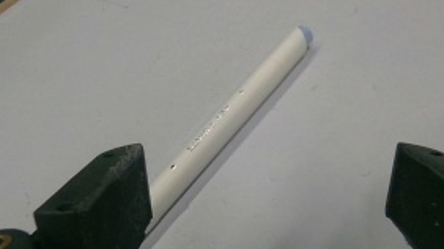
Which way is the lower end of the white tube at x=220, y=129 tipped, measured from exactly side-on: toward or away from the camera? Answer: Toward the camera
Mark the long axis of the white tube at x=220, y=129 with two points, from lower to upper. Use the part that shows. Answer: x=135, y=223 and x=309, y=31
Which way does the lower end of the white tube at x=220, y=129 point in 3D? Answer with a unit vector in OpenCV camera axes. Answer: x=-0.63, y=0.68, z=-0.37
